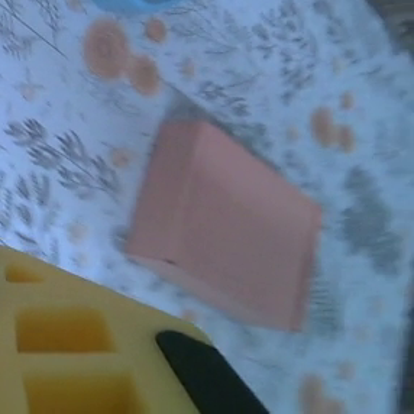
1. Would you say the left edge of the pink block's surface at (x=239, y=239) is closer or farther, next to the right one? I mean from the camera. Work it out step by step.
Normal (right, down, forward): (0.79, 0.06, -0.61)
Result: Closer.
